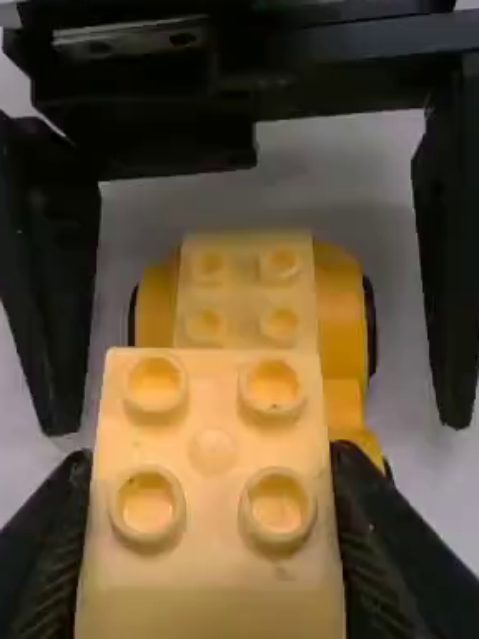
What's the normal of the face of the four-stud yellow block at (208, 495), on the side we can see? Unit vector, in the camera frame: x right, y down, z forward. x=-0.02, y=-0.50, z=-0.87
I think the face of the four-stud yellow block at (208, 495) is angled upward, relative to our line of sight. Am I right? Yes.
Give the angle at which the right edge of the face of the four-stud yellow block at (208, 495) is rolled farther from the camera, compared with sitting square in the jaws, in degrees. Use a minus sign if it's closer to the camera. -3
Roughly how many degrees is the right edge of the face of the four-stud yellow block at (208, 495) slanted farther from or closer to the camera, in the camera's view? Closer to the camera by 4 degrees.
